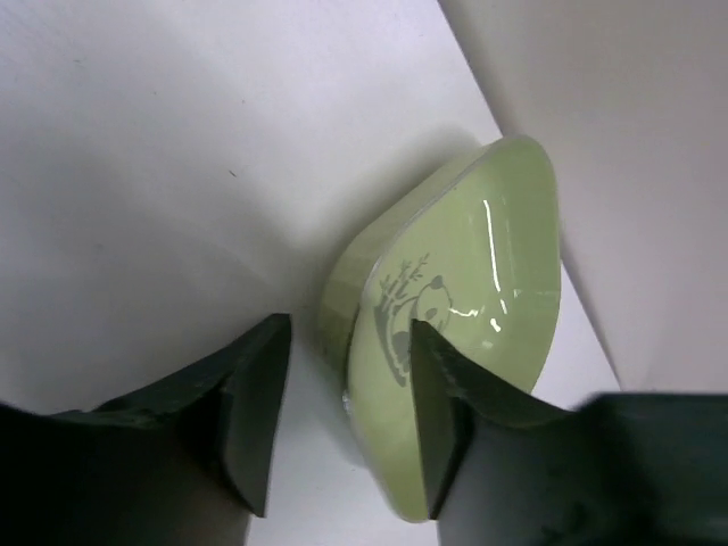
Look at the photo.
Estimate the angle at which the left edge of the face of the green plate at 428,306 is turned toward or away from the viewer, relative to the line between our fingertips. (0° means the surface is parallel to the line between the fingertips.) toward the viewer by 39 degrees
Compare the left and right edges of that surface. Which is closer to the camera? the left edge
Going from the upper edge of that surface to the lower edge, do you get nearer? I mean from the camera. no
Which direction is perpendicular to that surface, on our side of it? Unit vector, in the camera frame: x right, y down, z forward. x=0.62, y=0.21, z=-0.75
